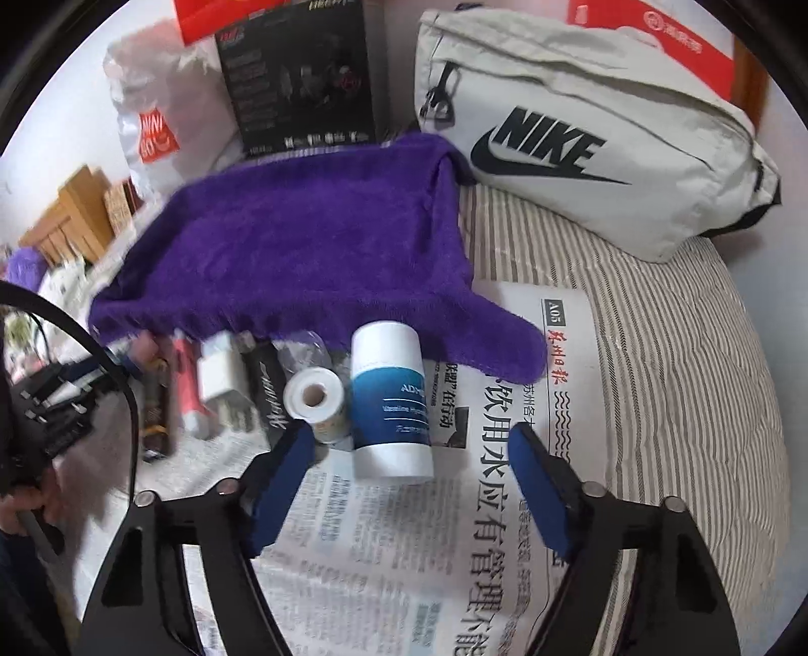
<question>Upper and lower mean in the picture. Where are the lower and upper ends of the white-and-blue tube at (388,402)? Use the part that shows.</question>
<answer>(396,483) and (382,320)</answer>
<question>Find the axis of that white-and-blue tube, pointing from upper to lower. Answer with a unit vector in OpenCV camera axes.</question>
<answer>[0.10, 0.82, -0.56]</answer>
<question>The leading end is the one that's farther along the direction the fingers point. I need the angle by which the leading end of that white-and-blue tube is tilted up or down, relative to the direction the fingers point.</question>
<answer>44 deg up</answer>
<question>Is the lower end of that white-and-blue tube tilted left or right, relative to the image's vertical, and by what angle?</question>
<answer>5 deg right</answer>
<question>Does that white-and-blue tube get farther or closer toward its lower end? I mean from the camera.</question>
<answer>closer</answer>
